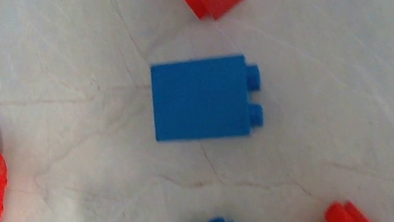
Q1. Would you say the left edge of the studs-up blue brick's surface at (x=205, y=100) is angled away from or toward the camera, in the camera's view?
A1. away from the camera

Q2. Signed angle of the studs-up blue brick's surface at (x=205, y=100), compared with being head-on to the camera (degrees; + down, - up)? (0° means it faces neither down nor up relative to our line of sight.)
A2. -2

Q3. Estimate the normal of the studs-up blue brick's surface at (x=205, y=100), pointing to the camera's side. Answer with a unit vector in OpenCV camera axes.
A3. [-0.21, 0.00, -0.98]

